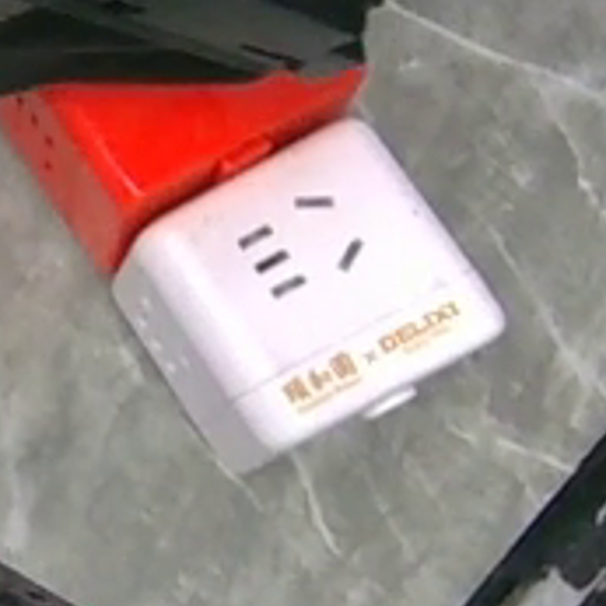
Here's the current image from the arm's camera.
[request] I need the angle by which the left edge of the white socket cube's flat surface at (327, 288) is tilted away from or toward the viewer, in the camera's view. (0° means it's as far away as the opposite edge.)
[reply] Toward the viewer by 16°.
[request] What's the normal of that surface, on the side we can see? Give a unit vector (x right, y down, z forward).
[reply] (0.26, -0.20, -0.95)
